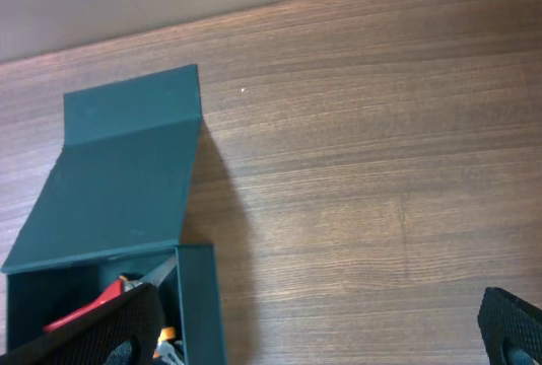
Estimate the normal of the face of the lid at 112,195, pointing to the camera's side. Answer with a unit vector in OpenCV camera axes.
(-0.29, -0.58, -0.76)
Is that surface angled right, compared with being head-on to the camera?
no
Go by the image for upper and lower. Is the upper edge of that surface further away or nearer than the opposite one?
further away
